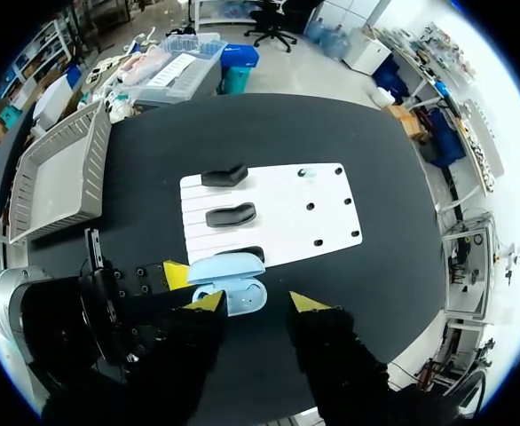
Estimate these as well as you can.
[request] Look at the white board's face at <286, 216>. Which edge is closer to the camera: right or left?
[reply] Left
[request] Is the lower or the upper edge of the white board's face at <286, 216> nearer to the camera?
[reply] Lower
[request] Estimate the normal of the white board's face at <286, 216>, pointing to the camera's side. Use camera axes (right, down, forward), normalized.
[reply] (0.17, -0.23, -0.96)
